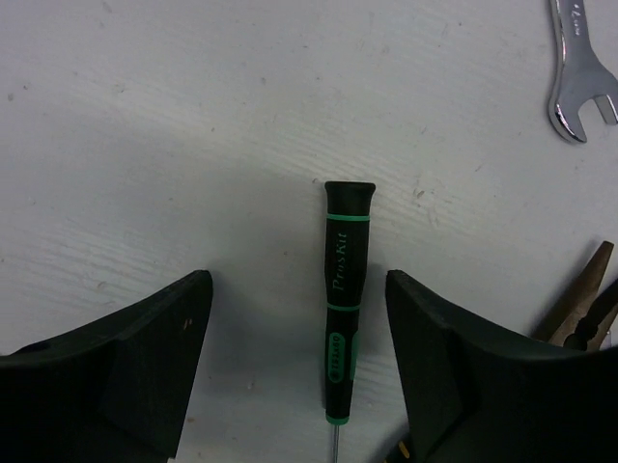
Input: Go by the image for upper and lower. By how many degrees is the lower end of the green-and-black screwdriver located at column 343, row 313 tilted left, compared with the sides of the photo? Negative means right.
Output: 3
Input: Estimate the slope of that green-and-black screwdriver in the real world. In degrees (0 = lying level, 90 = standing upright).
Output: 6 degrees
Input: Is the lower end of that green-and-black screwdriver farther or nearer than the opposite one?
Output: farther
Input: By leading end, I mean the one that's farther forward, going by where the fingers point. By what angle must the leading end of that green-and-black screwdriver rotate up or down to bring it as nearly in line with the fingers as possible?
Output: turn it down by 51 degrees
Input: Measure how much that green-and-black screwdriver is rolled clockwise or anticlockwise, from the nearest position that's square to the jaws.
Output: clockwise by 3 degrees
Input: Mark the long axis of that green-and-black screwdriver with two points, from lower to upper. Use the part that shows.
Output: column 334, row 462 and column 351, row 182
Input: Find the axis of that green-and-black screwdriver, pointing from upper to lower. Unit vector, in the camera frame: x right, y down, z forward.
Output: [-0.04, 0.98, 0.19]
